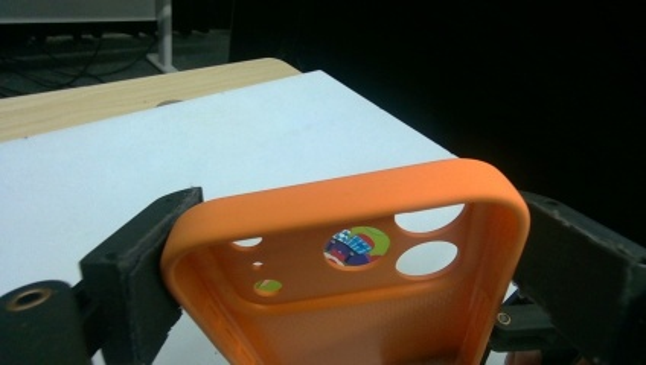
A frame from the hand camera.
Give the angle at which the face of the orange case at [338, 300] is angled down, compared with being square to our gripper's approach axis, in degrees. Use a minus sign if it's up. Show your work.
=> Normal (right, down, forward): [0.03, 0.57, -0.82]
Fingers: [0.00, -0.30, 0.95]
Result: 17
